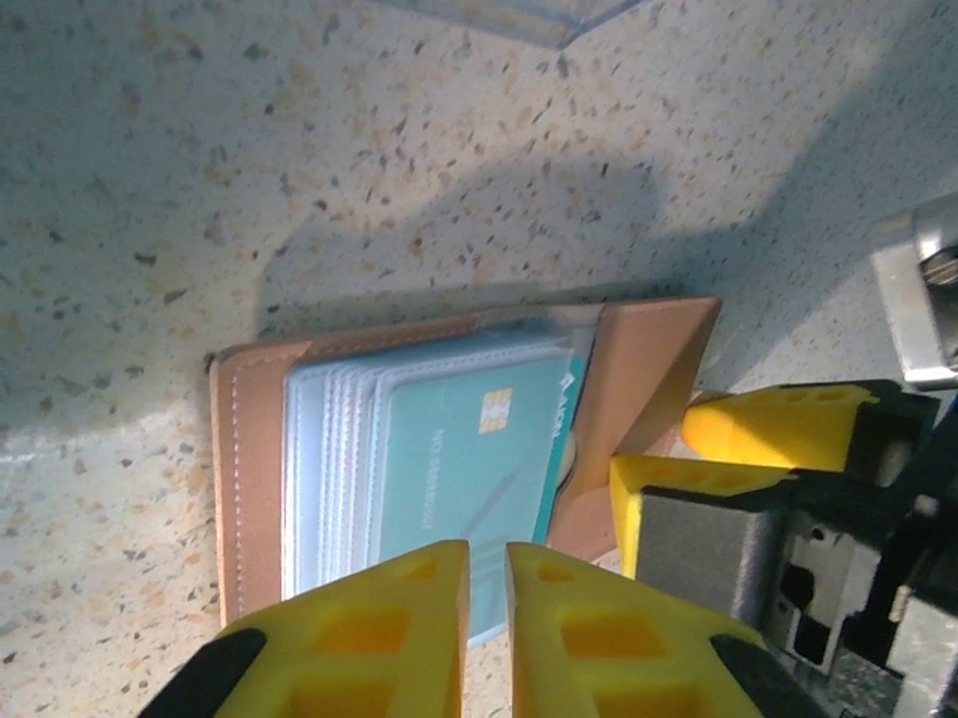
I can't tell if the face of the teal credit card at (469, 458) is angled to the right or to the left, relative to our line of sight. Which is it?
To the right.
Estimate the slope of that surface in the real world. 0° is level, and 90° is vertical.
5 deg.
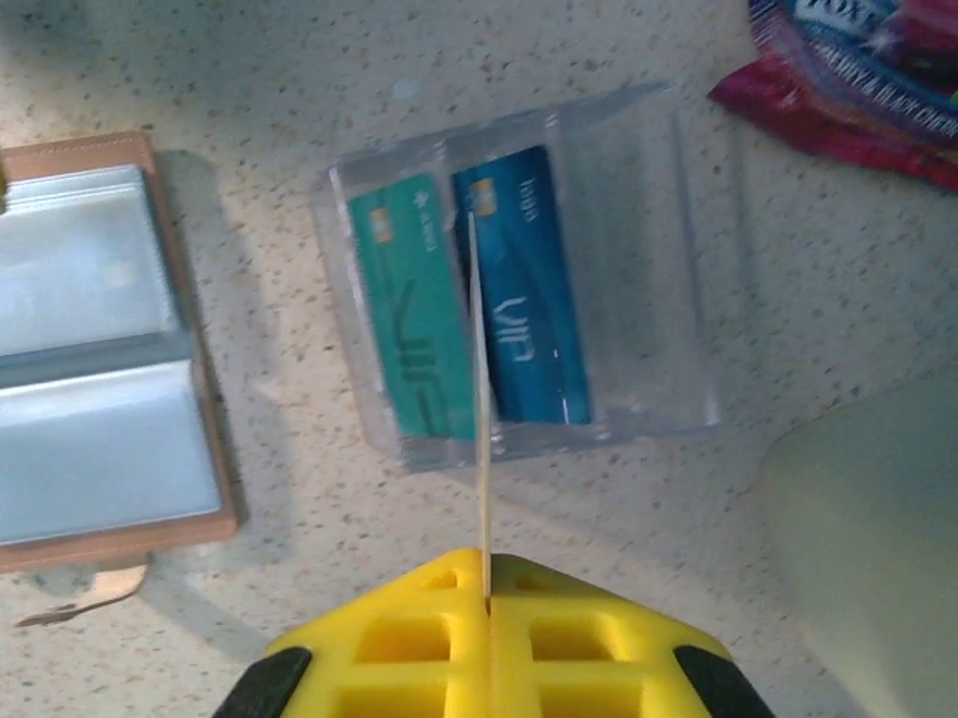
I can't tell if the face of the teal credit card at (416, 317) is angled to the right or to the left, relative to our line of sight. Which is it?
To the left.
